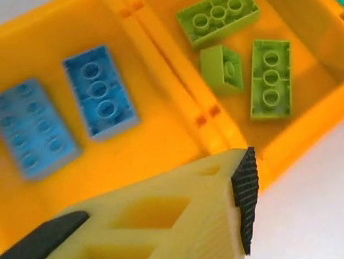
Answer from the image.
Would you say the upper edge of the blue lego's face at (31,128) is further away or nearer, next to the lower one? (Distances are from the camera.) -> further away
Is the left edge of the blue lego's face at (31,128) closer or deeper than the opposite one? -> deeper
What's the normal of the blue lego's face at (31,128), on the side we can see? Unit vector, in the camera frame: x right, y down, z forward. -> x=-0.07, y=-0.21, z=-0.98
